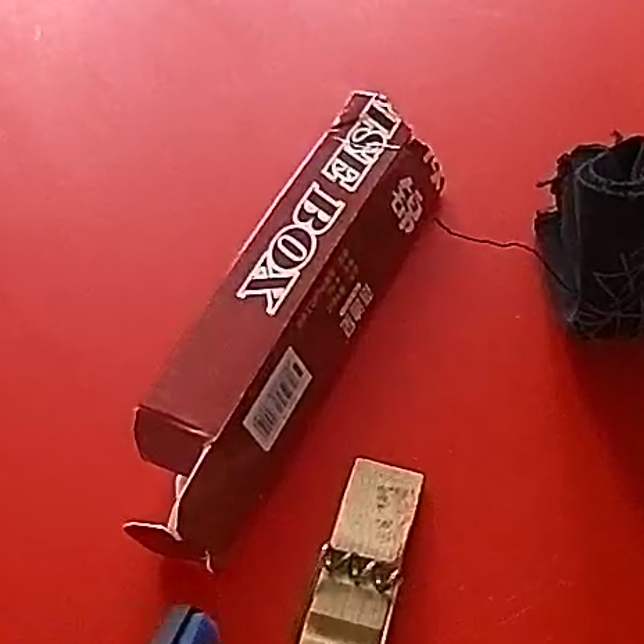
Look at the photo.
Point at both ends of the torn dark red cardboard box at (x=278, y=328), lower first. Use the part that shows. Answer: (x=159, y=554) and (x=407, y=109)
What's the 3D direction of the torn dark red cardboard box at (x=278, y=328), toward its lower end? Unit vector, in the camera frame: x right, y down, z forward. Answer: (-0.41, 0.77, -0.49)
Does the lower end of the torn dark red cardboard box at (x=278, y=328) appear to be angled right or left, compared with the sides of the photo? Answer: left
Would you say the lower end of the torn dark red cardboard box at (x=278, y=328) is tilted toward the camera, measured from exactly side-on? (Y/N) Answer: Y
